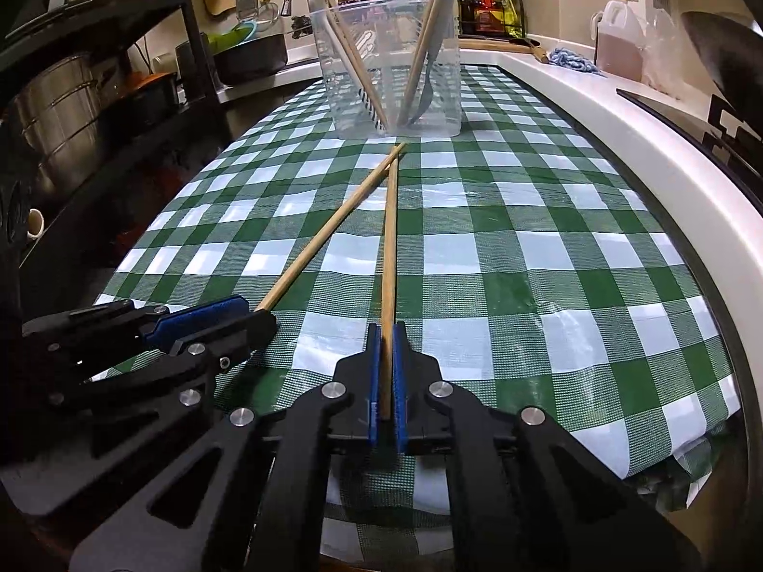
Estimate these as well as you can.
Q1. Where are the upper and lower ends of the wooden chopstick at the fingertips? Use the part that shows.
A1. 392,158 and 385,419

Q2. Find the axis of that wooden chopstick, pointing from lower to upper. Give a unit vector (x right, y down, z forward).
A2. x=0.04, y=-0.76, z=0.65

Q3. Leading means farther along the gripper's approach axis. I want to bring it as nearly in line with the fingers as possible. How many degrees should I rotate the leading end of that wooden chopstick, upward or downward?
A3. turn it downward by 30°

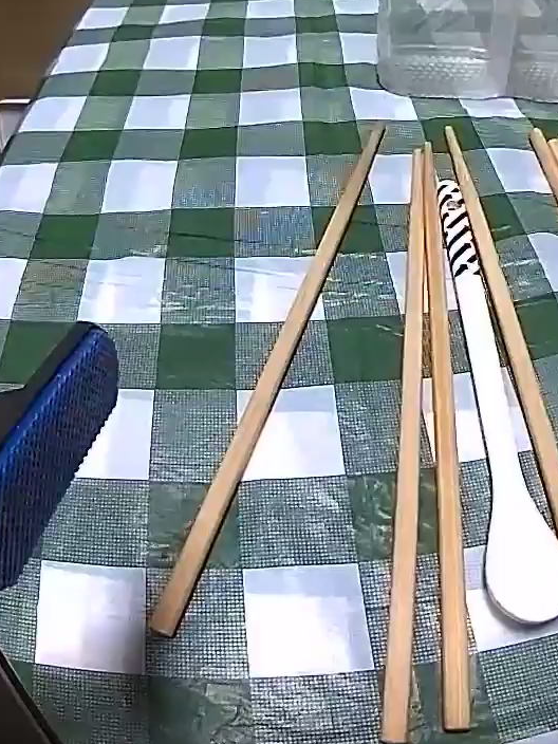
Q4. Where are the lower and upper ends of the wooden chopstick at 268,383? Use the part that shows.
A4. 159,635 and 381,125

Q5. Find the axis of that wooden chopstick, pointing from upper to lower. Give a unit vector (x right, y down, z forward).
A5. x=-0.34, y=0.79, z=-0.51

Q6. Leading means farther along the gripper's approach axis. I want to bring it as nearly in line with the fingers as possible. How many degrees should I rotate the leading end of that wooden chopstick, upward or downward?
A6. turn it downward by 19°

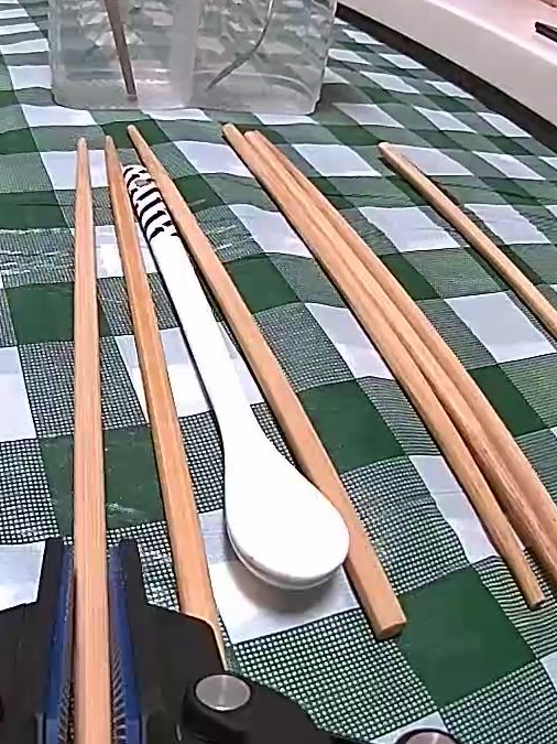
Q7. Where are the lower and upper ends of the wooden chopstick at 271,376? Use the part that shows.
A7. 397,634 and 127,126

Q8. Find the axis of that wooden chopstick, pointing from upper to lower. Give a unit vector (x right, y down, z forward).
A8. x=0.37, y=0.66, z=-0.66

